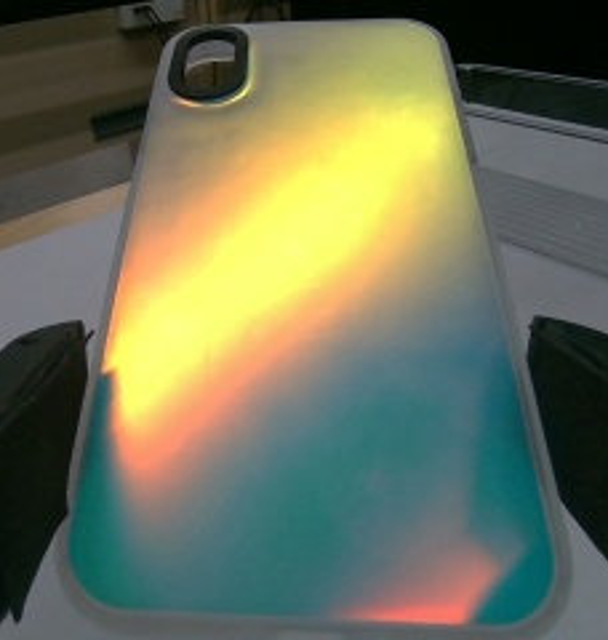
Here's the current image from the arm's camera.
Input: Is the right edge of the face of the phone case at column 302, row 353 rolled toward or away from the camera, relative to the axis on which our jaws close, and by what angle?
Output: 3° toward
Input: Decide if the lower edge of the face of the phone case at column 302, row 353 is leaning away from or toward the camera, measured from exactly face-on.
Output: toward
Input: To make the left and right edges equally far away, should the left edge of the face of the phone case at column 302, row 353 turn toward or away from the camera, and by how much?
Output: turn it 1° away from the camera
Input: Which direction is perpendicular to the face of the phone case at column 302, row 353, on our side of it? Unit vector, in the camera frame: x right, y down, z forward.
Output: [0.02, -0.53, -0.85]
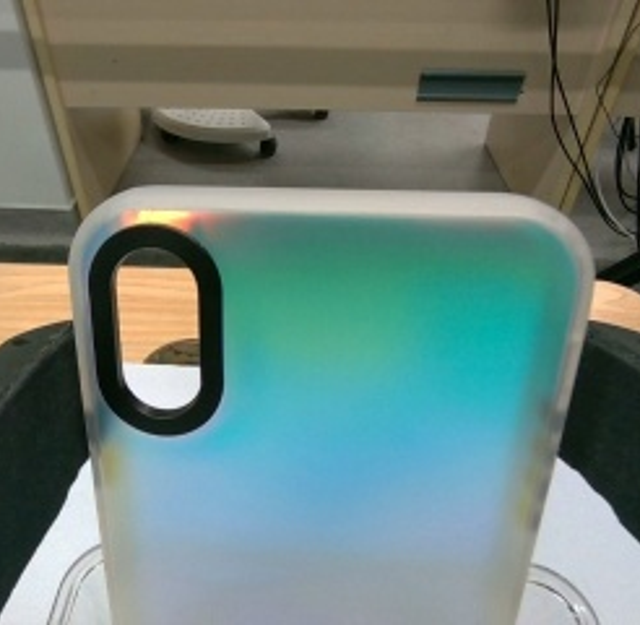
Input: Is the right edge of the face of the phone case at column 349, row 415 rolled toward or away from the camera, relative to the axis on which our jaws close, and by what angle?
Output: 3° toward
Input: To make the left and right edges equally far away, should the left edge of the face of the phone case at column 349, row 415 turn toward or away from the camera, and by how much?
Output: turn it 5° away from the camera
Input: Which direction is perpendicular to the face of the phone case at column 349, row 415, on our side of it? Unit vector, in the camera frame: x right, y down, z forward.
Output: [0.03, 0.41, -0.91]
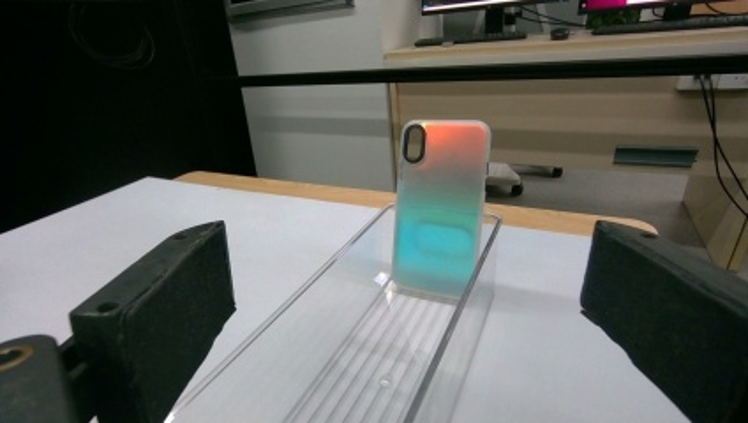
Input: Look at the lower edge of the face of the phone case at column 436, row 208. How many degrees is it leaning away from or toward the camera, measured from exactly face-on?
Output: 9° away
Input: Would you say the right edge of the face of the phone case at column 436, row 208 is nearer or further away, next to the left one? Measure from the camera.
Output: nearer
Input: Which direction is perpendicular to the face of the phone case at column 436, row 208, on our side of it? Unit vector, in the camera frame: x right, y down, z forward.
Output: [-0.43, 0.15, -0.89]
